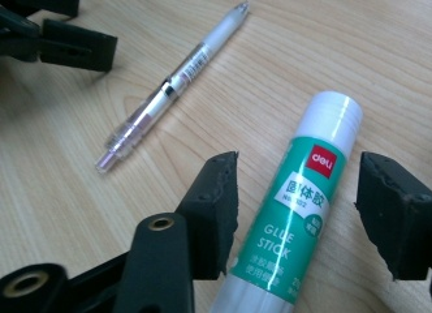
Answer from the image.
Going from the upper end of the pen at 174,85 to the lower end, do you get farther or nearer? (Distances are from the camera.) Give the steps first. Ends: lower 97,170; upper 249,3
Axis, upper to lower (right, down, forward): x=-0.54, y=0.78, z=-0.31
Result: nearer
